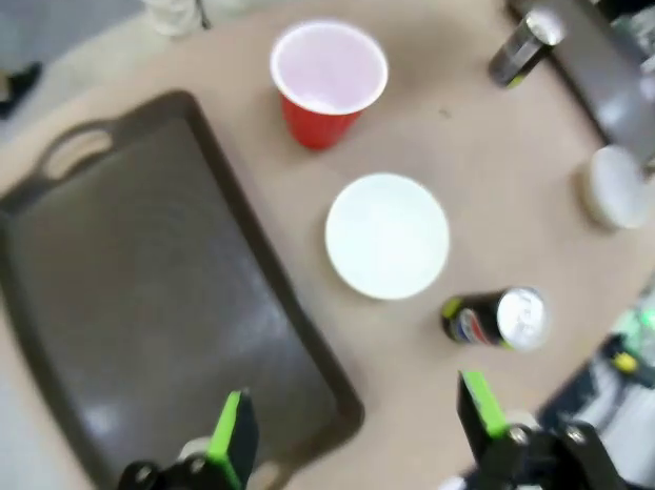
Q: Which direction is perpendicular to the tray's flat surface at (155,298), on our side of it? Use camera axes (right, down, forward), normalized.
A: (0.13, -0.17, -0.98)
